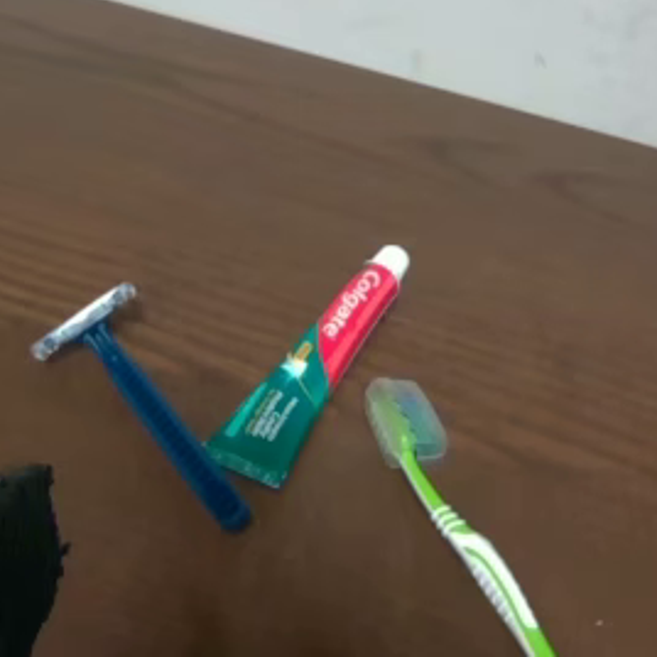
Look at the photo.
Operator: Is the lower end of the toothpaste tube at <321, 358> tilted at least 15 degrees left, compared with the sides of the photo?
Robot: Yes.
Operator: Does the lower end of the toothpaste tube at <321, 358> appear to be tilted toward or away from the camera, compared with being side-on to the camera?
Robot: Toward.
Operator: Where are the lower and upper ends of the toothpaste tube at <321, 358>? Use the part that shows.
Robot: <236, 475> and <400, 248>
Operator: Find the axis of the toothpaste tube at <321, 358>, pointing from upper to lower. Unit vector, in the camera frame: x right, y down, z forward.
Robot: x=-0.47, y=0.63, z=-0.62
